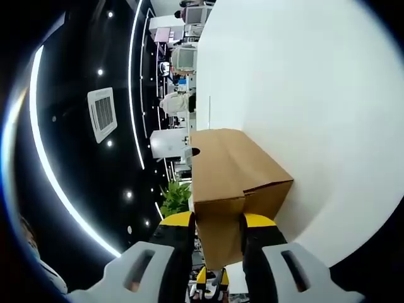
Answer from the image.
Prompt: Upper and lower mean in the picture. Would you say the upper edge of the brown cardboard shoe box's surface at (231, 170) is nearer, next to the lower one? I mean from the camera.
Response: no

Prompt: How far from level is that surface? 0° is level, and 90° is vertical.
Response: 89 degrees

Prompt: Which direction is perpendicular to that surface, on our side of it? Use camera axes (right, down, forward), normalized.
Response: [0.00, -0.89, -0.46]

